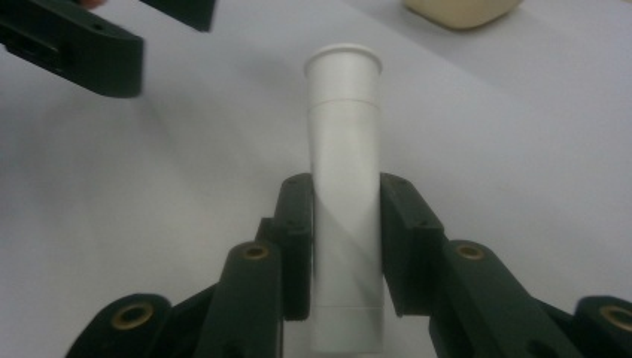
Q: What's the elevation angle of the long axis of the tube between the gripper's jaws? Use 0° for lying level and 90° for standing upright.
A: 30°.
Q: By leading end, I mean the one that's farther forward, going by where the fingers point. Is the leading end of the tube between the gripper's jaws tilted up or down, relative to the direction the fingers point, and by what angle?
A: 65° up.
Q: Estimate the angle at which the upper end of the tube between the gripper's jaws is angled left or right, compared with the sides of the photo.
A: 1° left.
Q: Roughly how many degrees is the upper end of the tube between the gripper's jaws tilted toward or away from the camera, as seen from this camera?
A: 5° away.
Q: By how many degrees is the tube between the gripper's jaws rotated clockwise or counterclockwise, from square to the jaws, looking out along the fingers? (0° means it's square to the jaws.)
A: 0°.
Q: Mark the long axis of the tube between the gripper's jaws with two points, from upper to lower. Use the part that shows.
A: (343, 43) and (347, 353)
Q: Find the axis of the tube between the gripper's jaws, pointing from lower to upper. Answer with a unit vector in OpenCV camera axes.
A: [0.00, -0.99, 0.13]
